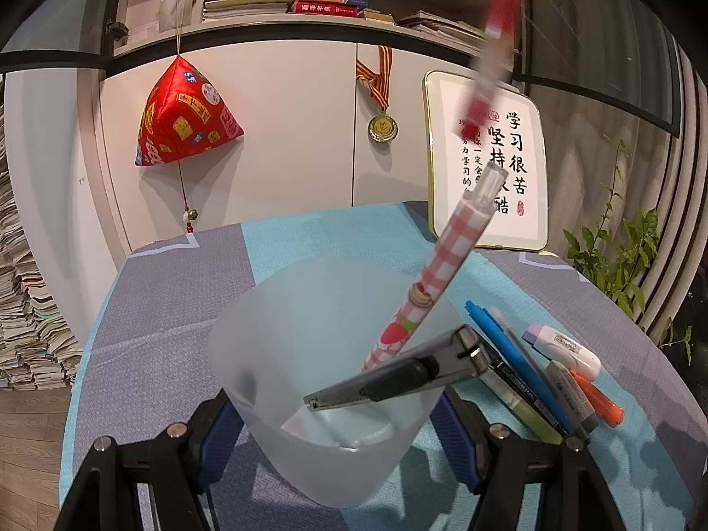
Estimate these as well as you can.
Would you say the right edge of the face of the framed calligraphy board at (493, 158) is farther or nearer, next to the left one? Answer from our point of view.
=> farther
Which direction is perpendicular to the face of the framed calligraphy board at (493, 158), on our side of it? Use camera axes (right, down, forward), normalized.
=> x=0.09, y=0.12, z=-0.99
